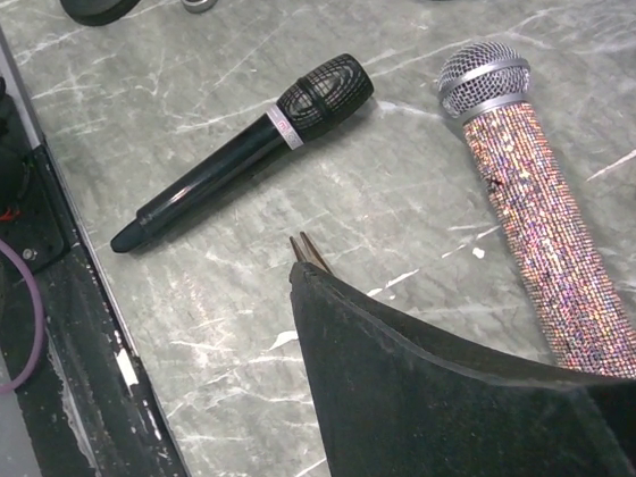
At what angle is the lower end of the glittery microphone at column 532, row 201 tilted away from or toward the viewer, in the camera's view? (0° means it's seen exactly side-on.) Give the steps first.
Ends: lower column 605, row 378; upper column 468, row 46
Axis, upper to lower (right, down, forward): (0.26, 0.96, -0.11)
Result: toward the viewer by 5 degrees
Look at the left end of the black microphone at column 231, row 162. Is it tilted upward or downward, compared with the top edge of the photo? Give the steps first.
Ends: left column 110, row 246; right column 364, row 70
Result: downward
